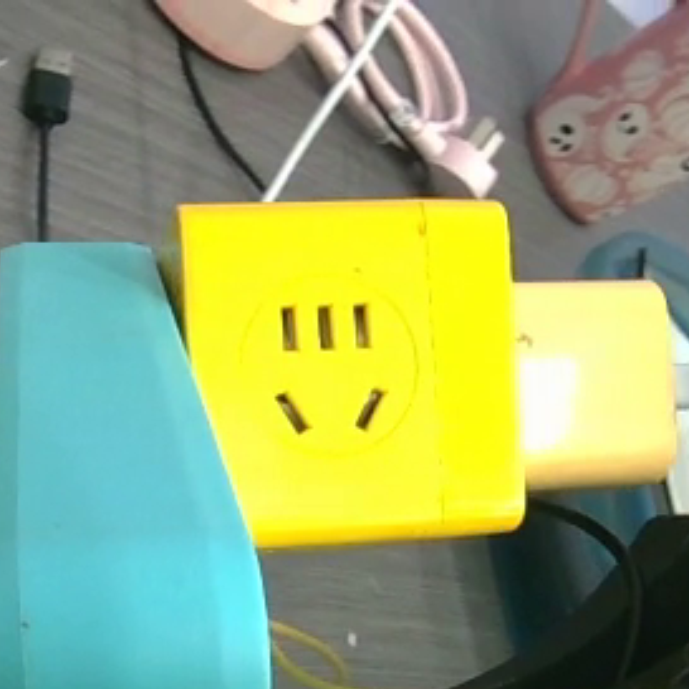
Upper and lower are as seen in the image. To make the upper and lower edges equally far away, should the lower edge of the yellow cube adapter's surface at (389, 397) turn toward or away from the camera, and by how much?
turn it away from the camera by 13°
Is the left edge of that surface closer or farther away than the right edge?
closer
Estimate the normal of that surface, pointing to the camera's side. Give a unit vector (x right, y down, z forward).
x=0.31, y=-0.26, z=-0.92
